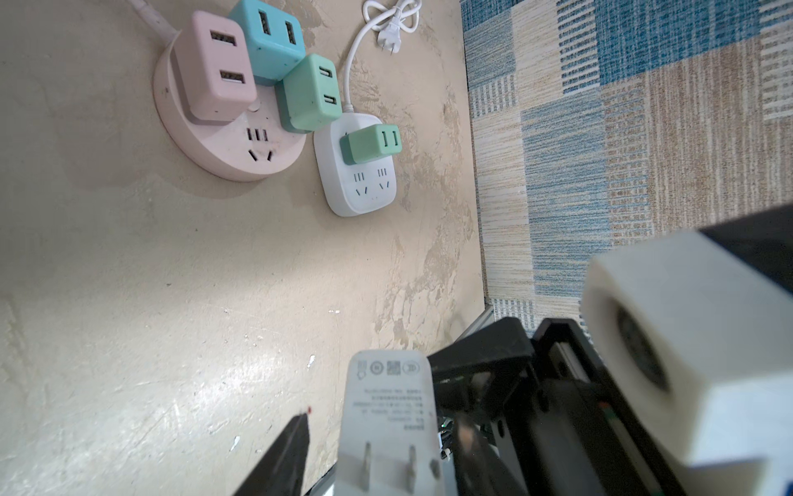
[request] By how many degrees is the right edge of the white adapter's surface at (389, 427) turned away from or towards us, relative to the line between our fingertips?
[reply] Towards us by 1°
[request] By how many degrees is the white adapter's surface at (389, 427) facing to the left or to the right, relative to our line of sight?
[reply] 0°
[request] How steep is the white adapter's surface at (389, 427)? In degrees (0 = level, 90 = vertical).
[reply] 67°
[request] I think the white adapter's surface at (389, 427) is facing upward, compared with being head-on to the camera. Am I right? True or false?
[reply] True
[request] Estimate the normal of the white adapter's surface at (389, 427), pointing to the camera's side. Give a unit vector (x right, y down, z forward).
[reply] x=0.01, y=-0.78, z=-0.62
